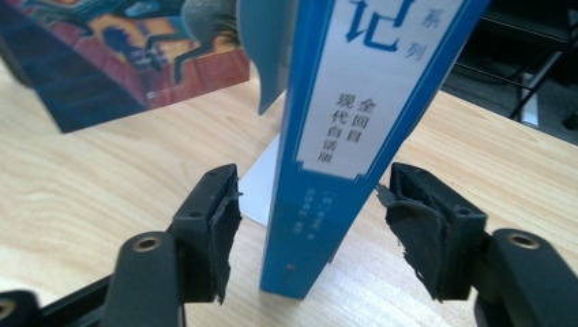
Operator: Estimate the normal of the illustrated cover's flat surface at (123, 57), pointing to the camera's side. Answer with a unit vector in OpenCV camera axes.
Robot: (0.56, 0.64, -0.52)
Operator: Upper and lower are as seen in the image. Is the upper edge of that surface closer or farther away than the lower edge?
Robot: closer
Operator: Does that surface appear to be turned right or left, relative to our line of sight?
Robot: right
